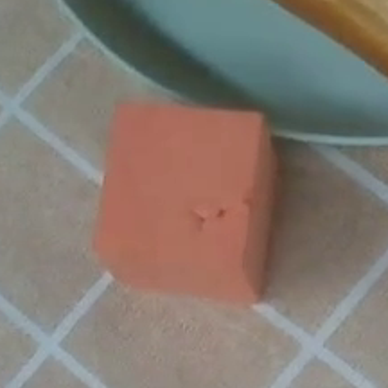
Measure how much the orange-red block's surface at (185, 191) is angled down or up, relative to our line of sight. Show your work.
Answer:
Normal (right, down, forward): x=-0.14, y=-0.29, z=-0.95
Result: up by 17°
